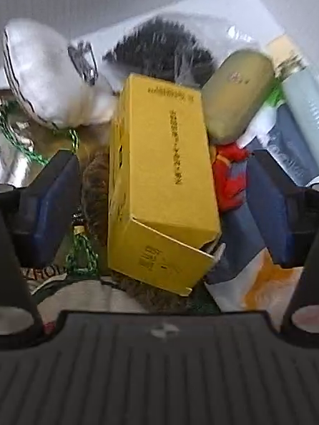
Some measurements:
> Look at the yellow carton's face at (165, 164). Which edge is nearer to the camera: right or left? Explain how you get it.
Normal (right, down, forward): (0.27, -0.56, -0.78)
Result: left
